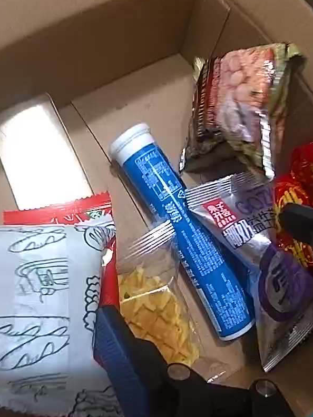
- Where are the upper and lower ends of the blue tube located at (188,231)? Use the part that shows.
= (121,134) and (241,335)
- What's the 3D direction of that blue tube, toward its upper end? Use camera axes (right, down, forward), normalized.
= x=-0.56, y=-0.83, z=0.02
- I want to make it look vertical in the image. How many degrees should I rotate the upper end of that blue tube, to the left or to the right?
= Turn it 31 degrees right
